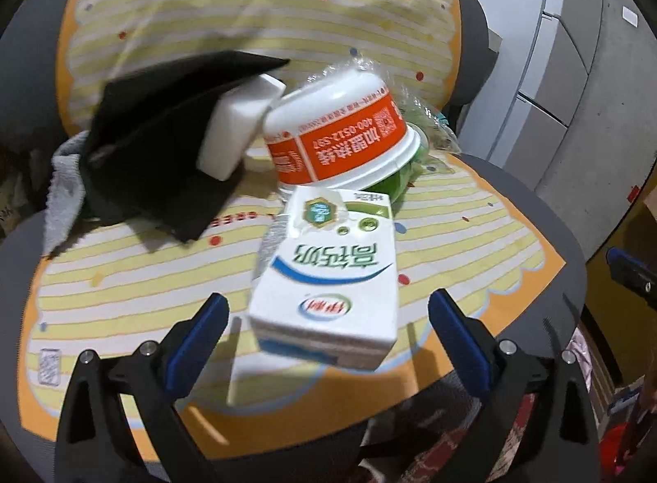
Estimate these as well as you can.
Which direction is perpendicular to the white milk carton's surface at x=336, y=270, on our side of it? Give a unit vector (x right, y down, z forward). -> x=-0.03, y=-0.73, z=-0.69
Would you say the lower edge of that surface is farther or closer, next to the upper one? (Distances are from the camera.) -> closer
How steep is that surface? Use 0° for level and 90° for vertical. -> 9 degrees
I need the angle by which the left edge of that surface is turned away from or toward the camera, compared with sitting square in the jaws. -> 3 degrees away
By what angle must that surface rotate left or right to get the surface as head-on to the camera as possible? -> turn it 1 degree right
